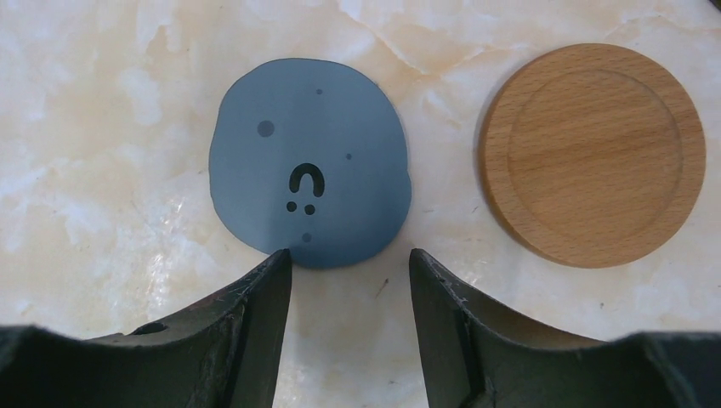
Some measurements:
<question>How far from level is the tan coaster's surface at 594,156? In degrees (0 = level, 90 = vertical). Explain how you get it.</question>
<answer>Normal (right, down, forward): [0.00, -0.02, -1.00]
Up: [-0.01, -0.02, -1.00]
Result: 0 degrees</answer>
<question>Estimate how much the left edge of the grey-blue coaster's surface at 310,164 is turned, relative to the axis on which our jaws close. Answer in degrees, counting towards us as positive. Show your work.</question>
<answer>Normal (right, down, forward): [-0.02, -0.02, -1.00]
Line between the fingertips: [1.00, 0.01, 0.01]
Result: -2</answer>
